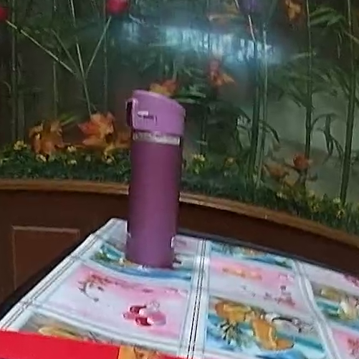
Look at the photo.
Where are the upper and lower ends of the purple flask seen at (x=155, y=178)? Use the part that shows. (x=158, y=91) and (x=148, y=266)
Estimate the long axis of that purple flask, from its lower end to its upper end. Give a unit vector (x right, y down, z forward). [0.12, -0.99, -0.10]
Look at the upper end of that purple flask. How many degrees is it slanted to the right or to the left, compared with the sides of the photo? Right by 3 degrees.
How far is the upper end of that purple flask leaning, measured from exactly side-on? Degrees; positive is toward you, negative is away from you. 7
